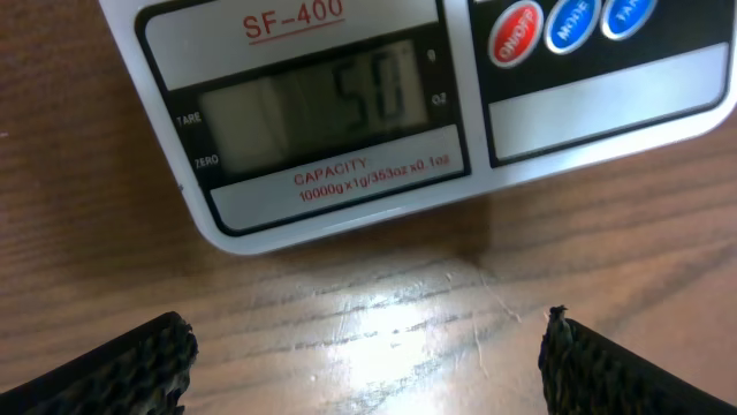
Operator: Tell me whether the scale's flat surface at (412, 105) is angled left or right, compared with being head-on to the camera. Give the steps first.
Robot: Normal (right, down, forward): x=0.10, y=0.32, z=-0.94
Result: right
